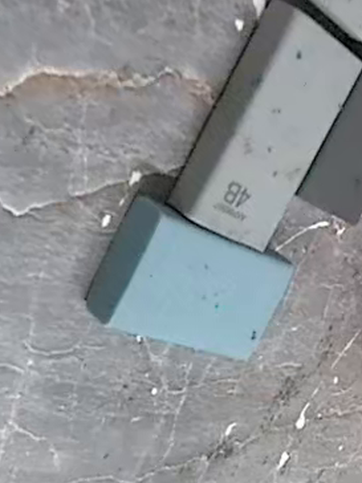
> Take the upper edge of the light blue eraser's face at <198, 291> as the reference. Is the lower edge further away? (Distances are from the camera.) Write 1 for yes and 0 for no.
1
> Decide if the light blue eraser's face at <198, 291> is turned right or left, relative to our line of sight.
Right.
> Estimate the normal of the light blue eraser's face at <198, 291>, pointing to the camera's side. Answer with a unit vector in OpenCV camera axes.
x=0.56, y=0.42, z=-0.71
